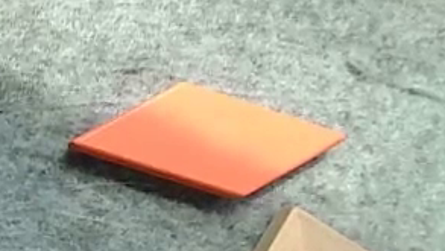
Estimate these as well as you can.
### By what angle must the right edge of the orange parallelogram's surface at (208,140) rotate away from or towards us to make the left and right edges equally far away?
Turn it towards us by 24°

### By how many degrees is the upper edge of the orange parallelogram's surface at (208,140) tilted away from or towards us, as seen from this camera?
Away from us by 10°

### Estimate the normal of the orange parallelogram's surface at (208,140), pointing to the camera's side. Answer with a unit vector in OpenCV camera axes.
x=0.41, y=-0.17, z=-0.90

